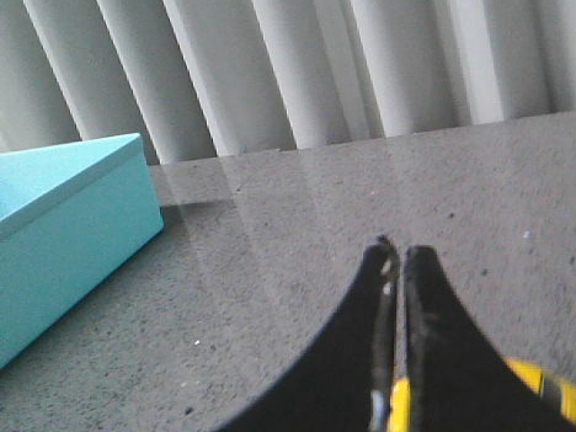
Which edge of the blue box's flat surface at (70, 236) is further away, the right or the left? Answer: the right edge
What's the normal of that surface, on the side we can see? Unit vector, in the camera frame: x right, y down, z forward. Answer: x=0.88, y=-0.01, z=-0.47
